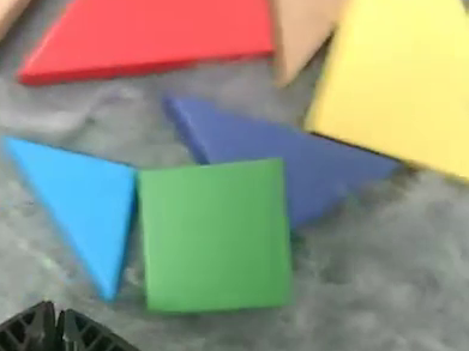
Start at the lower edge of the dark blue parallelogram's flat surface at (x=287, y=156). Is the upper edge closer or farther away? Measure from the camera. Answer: farther away
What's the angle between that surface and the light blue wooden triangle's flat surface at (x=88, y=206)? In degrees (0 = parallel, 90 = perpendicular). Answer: 3°
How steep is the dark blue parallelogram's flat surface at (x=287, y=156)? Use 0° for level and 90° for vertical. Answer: 3°
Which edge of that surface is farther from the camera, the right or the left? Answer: the right edge
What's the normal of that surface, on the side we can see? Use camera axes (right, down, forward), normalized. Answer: [0.35, -0.15, -0.93]
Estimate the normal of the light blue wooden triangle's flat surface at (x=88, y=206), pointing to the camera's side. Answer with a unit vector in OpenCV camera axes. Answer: [0.33, -0.19, -0.92]
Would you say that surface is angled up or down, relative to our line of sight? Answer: up
